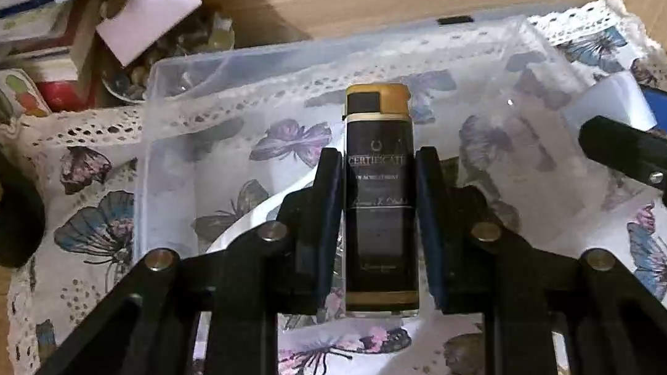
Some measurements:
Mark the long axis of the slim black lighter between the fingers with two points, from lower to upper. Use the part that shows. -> 380,316 and 378,83
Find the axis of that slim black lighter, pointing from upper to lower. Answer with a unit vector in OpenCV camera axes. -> (-0.04, 0.97, -0.24)
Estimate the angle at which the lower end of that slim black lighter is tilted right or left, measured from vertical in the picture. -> 0 degrees
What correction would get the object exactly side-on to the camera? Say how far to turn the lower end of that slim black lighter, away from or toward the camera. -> Turn it 13 degrees away from the camera
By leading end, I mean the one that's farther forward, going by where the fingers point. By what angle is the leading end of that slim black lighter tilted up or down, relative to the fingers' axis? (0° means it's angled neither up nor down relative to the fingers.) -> 42 degrees up
